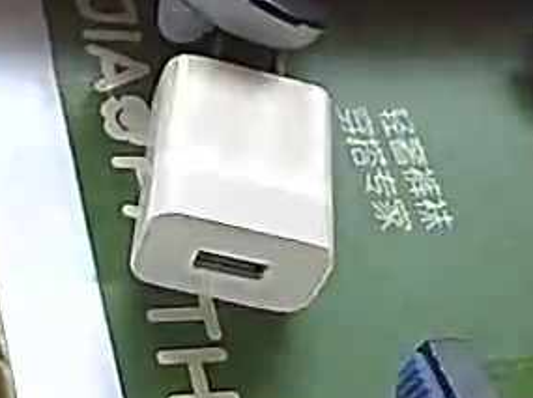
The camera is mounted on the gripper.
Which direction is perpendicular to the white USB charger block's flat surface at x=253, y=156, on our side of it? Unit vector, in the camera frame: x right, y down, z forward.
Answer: x=0.34, y=-0.61, z=-0.72
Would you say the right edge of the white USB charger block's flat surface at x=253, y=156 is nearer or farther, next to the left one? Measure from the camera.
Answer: Farther
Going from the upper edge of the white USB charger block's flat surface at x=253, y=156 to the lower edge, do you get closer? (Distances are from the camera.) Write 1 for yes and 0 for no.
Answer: 1
